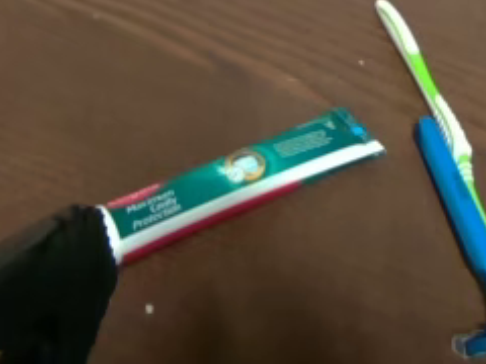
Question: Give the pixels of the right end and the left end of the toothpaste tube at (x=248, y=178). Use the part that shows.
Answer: (x=372, y=122) and (x=108, y=240)

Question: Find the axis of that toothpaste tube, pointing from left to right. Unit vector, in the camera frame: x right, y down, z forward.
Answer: (0.80, -0.34, 0.49)

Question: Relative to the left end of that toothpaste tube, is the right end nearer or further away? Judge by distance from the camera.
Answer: Further away.

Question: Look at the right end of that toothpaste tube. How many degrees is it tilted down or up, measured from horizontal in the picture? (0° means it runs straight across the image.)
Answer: Up by 24 deg.

